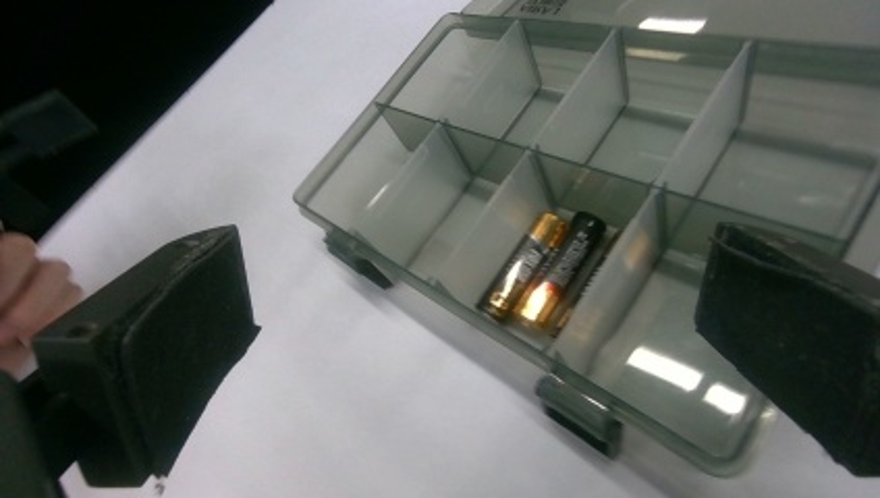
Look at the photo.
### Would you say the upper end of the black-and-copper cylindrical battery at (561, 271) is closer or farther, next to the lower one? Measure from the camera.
farther

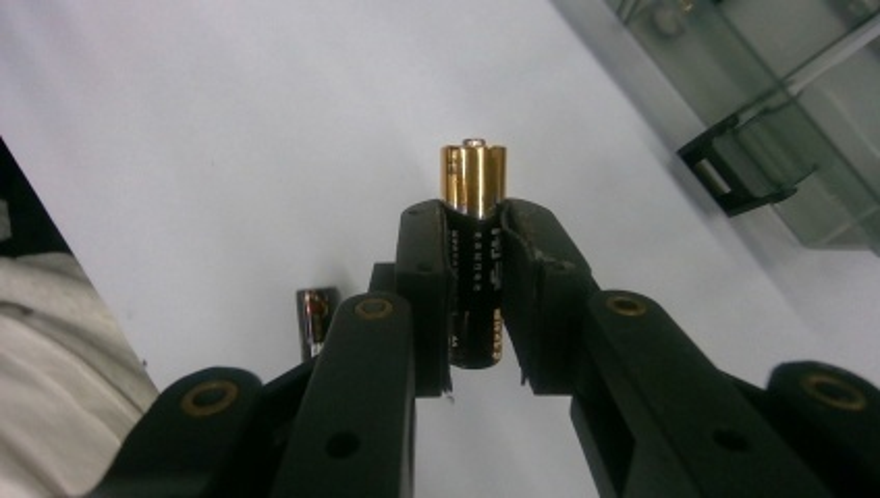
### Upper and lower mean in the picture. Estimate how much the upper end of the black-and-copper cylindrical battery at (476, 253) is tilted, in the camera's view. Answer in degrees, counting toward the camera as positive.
6

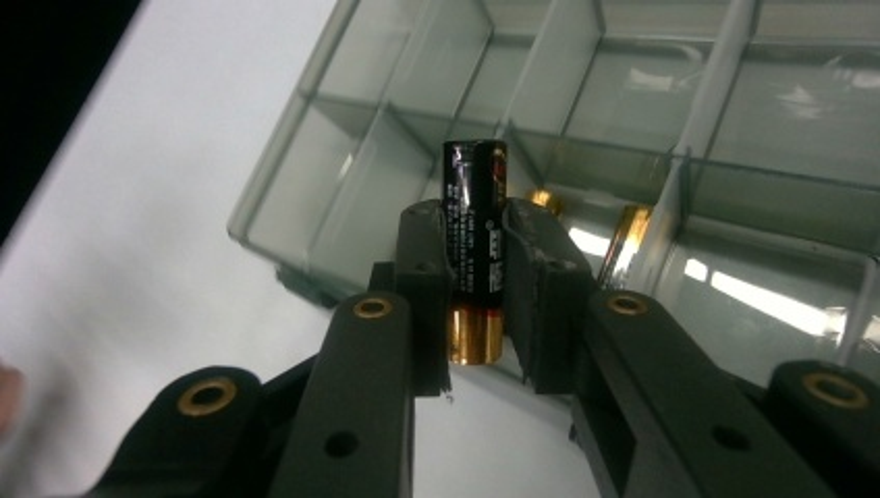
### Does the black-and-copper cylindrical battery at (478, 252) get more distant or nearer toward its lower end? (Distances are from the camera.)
more distant

